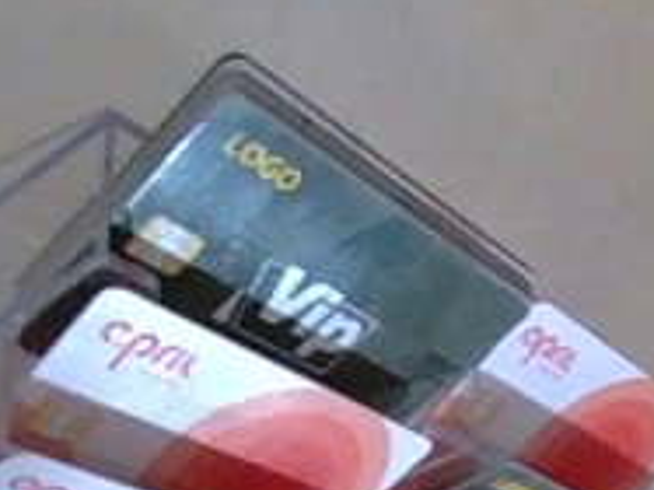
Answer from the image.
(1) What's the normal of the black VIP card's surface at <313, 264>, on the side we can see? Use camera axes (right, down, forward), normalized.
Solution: (0.36, 0.64, -0.68)
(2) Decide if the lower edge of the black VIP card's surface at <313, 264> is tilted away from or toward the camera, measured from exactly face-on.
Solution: away
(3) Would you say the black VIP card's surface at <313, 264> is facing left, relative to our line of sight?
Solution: no
